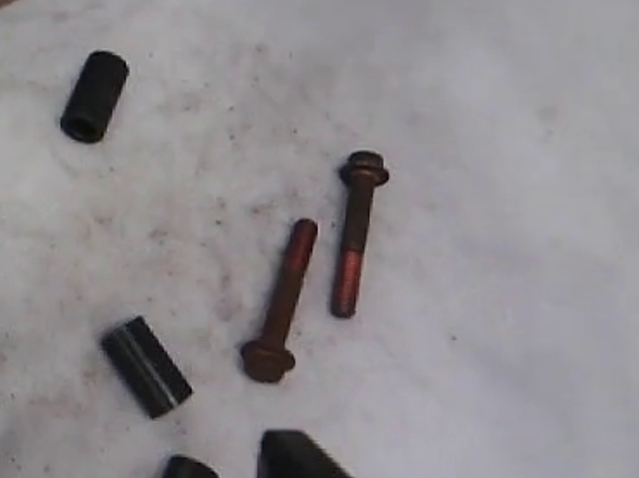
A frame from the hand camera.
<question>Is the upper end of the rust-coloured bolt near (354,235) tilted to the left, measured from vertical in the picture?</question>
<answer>No.</answer>
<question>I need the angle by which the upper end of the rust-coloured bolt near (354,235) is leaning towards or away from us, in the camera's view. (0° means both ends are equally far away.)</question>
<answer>28° away from us.</answer>
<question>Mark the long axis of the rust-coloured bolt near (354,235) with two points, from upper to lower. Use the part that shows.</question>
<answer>(368,152) and (341,318)</answer>
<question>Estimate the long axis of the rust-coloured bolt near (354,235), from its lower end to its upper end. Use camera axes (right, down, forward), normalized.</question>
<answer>x=0.15, y=-0.88, z=0.45</answer>
